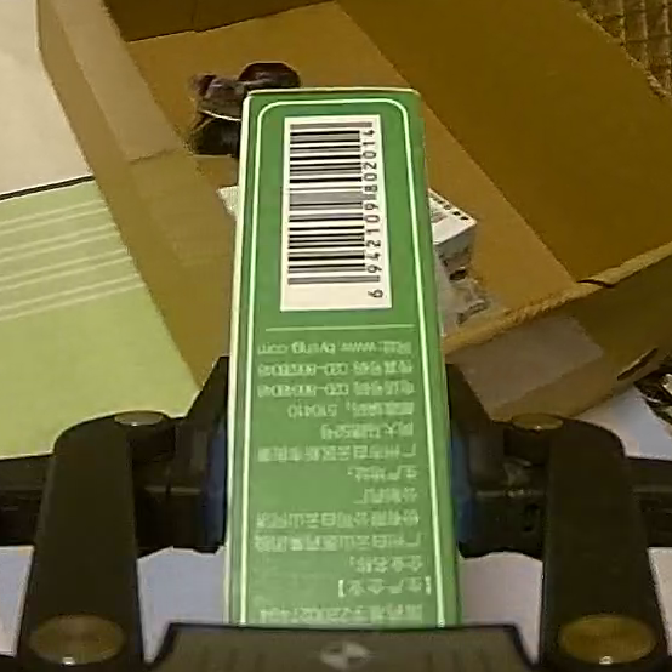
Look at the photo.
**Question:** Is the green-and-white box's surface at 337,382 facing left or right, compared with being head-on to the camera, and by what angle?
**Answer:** 0°.

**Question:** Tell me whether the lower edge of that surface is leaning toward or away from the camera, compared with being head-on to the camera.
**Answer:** Toward.

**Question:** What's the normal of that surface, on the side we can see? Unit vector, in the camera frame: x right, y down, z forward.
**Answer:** x=0.00, y=-0.45, z=-0.89

